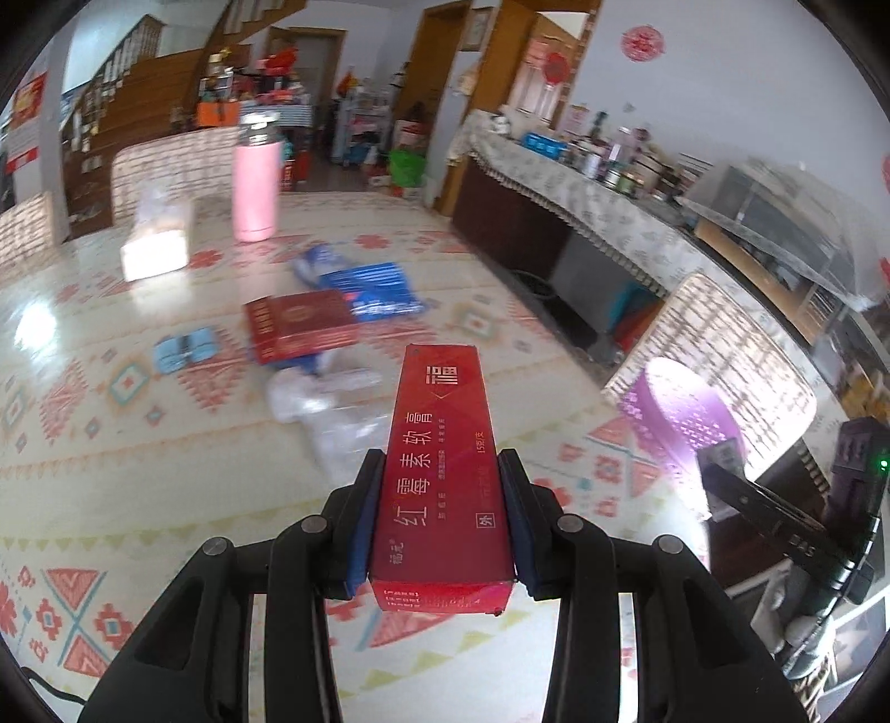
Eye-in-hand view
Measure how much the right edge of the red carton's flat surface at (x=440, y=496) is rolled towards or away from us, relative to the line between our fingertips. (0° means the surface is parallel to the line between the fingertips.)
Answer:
1 degree away
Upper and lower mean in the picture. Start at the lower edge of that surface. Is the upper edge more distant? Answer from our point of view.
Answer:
yes
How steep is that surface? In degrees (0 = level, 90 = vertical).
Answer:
17 degrees
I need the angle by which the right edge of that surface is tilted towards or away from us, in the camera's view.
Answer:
1 degree away
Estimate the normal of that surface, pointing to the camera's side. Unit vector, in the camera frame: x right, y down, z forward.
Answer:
x=0.03, y=-0.85, z=-0.52
